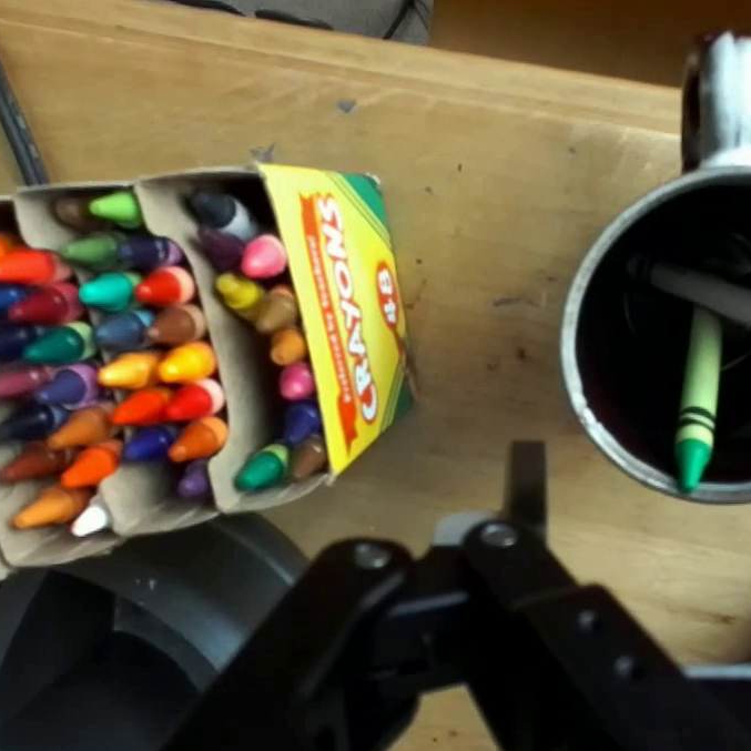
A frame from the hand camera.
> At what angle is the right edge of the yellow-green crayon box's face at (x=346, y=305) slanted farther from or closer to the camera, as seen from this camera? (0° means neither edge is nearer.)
70 degrees farther from the camera
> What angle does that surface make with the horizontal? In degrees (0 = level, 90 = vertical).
89 degrees
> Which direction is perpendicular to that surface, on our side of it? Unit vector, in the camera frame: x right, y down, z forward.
(0.94, -0.15, -0.32)
